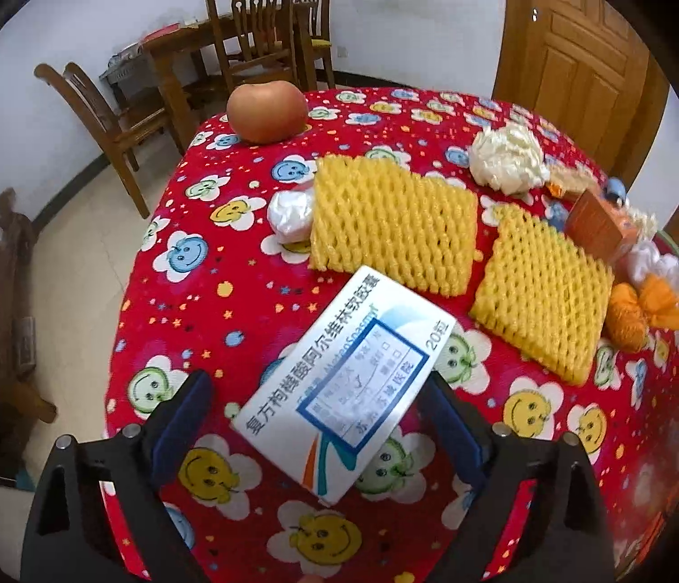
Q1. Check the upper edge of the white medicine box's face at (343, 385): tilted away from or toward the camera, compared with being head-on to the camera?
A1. away from the camera

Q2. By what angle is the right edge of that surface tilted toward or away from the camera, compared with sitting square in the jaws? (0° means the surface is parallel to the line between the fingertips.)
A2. toward the camera by 6 degrees

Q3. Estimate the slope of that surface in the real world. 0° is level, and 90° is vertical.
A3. 0 degrees

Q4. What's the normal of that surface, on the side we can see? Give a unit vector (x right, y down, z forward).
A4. (-0.02, -0.51, -0.86)

